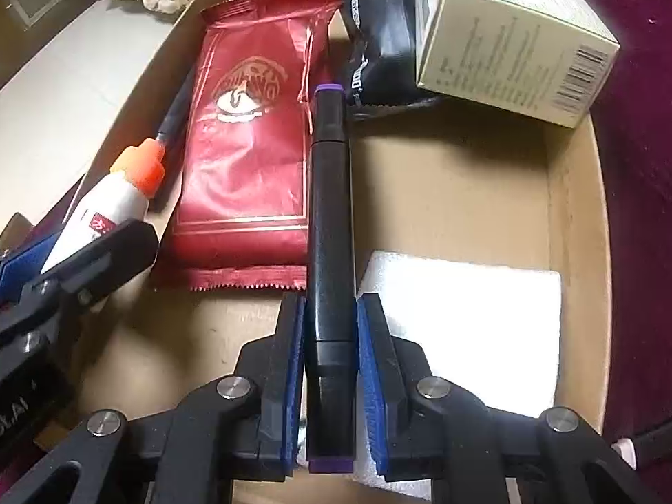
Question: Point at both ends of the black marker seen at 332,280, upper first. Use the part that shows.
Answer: 328,85 and 334,473

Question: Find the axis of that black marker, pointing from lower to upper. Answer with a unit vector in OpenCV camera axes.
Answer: [-0.02, -0.89, 0.46]

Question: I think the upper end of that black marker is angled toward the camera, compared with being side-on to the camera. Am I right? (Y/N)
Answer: N

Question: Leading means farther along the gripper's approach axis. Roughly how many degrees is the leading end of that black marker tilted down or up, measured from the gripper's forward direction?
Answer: up by 40 degrees

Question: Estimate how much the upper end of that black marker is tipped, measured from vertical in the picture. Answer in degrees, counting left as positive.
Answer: 1

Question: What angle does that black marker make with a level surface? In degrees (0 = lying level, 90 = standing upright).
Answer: 4 degrees

